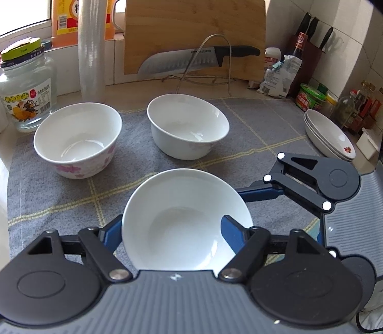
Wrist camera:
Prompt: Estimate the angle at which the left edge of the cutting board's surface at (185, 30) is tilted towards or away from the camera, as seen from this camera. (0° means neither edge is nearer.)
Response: 27° towards.

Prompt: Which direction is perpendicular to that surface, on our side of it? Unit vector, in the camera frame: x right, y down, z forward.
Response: x=0.47, y=0.43, z=-0.77

